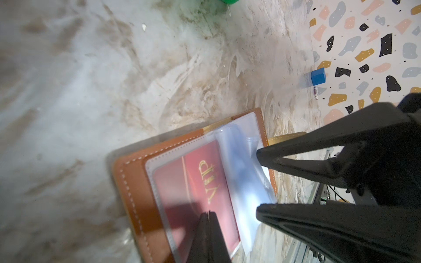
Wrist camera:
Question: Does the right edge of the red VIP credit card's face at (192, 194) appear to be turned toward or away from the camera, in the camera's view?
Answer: away

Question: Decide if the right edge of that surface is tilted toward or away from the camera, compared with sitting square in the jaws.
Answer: away

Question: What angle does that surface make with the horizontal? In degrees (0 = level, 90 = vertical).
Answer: 1°

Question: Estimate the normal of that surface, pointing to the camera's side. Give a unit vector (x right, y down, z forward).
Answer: (0.70, -0.11, -0.70)

